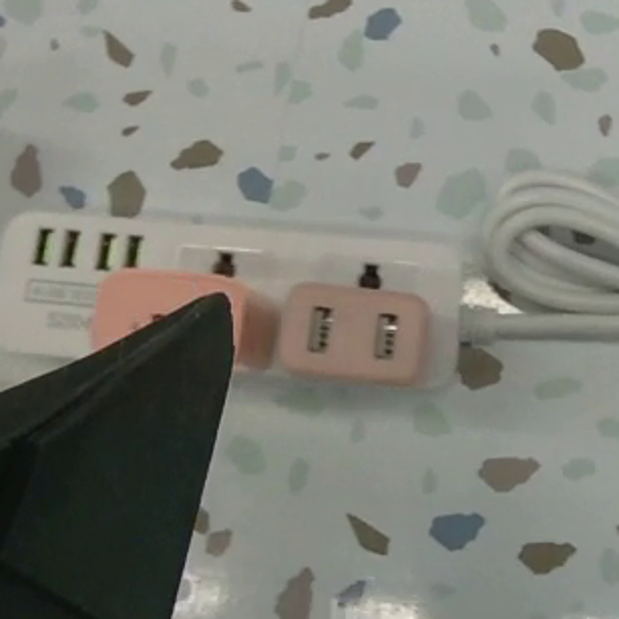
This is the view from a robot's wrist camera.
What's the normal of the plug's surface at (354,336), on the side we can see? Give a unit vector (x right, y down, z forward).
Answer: [-0.29, -0.09, -0.95]
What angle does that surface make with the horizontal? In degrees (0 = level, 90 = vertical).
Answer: 6°
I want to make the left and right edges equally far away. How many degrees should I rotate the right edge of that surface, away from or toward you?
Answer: turn it away from me by 14°
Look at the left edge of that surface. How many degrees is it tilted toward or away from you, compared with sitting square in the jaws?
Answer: away by 6°
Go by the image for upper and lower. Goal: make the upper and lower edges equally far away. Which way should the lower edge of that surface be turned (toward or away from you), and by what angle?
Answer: turn it away from me by 3°
